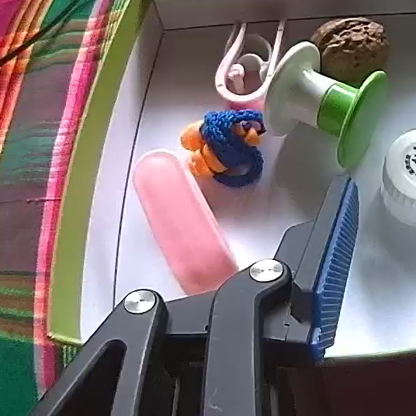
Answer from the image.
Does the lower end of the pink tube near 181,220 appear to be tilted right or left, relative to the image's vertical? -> Right.
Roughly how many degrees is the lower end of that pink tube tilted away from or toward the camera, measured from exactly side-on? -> 21 degrees toward.
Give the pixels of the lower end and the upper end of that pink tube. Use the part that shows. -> 216,288 and 152,150
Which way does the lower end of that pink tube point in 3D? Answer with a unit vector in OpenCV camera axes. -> [0.41, 0.84, -0.36]
